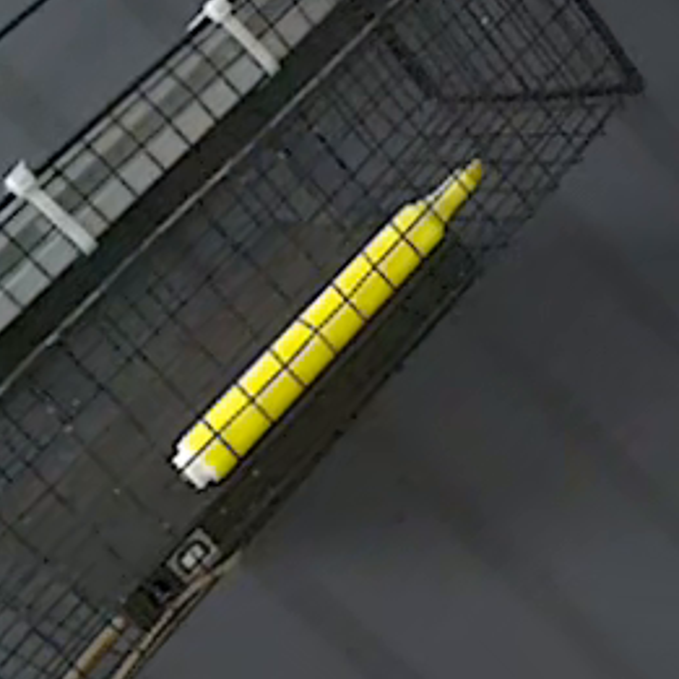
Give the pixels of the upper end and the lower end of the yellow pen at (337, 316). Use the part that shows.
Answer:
(477, 165) and (185, 480)
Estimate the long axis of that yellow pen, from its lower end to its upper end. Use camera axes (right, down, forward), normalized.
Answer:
(0.65, -0.71, 0.28)
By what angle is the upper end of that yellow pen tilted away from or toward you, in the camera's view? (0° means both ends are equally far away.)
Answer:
17° away.
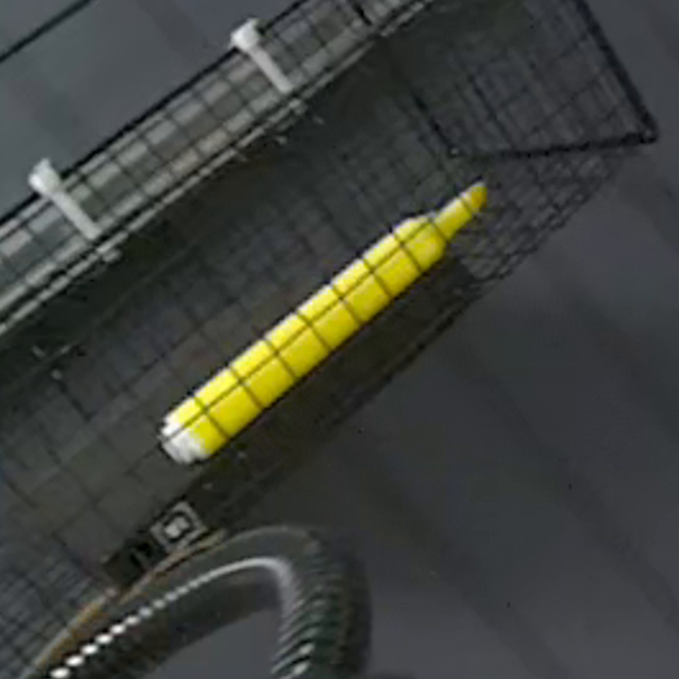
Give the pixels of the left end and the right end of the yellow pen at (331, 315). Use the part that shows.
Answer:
(167, 450) and (487, 188)
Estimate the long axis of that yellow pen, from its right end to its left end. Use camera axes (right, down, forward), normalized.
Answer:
(-0.74, 0.61, -0.30)
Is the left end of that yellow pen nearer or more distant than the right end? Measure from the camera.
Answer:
Nearer.
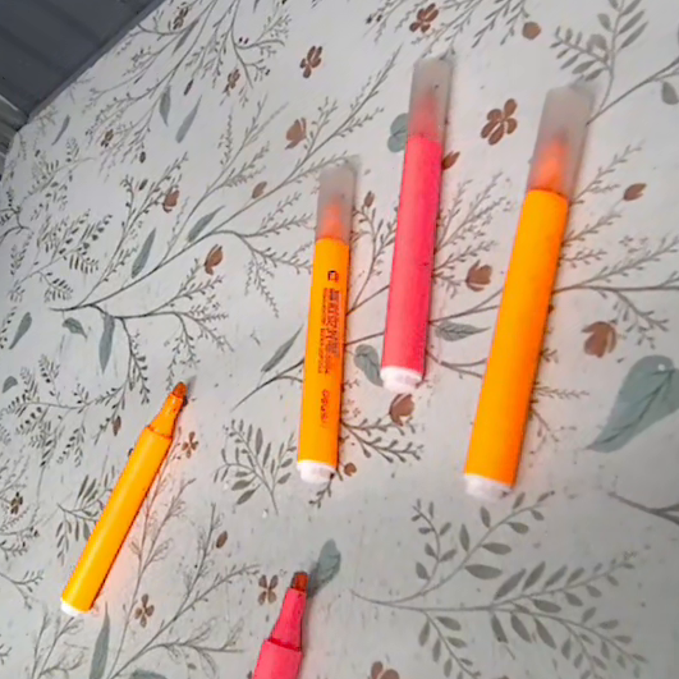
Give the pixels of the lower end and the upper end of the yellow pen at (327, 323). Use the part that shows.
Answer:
(316, 484) and (337, 161)
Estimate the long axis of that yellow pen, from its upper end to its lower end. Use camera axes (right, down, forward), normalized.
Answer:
(-0.06, 0.90, -0.42)
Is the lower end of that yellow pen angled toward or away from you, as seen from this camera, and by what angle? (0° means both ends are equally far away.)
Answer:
27° toward.
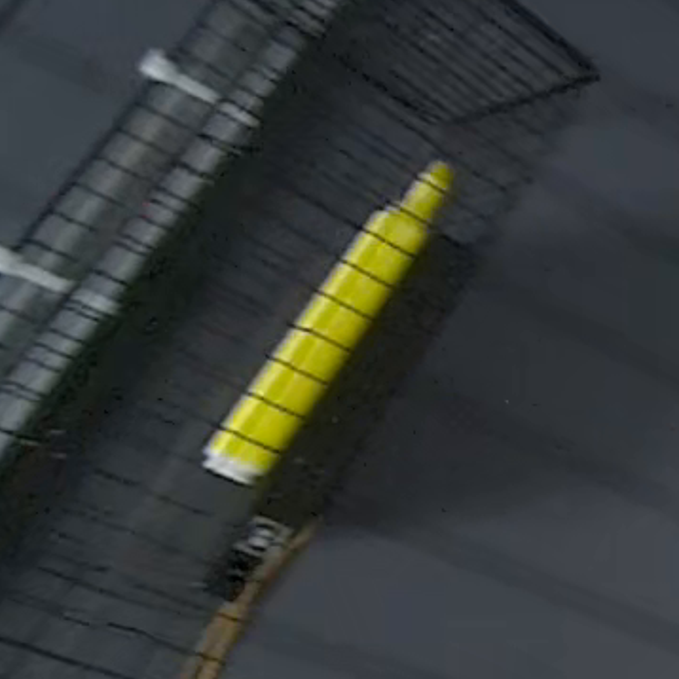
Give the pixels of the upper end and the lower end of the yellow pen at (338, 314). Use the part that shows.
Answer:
(447, 162) and (222, 477)
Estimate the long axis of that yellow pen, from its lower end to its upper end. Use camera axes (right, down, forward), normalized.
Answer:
(0.51, -0.84, 0.18)
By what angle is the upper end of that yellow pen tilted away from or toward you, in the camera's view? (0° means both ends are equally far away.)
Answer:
11° away.
